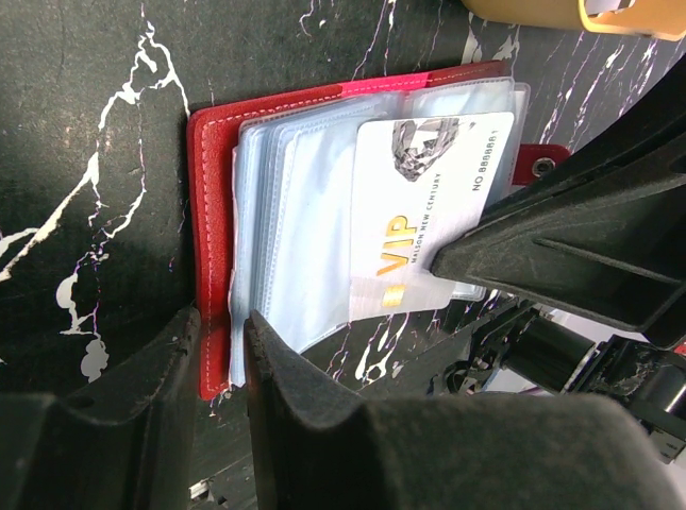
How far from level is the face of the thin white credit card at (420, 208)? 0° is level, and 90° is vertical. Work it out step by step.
Normal (right, down, forward): (0.29, 0.58, -0.76)
Up: (0.76, 0.43, -0.49)
Result: 33 degrees
